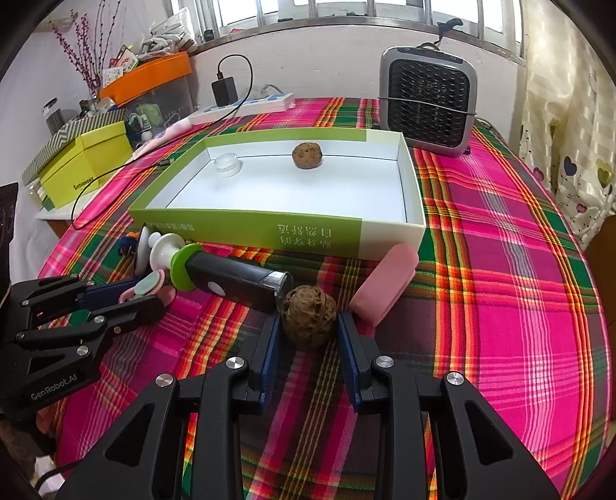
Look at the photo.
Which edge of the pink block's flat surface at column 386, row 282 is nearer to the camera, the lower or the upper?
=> Lower
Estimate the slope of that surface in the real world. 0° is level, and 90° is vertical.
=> 9°
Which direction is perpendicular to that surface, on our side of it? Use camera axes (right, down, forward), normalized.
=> x=-0.15, y=-0.53, z=-0.84
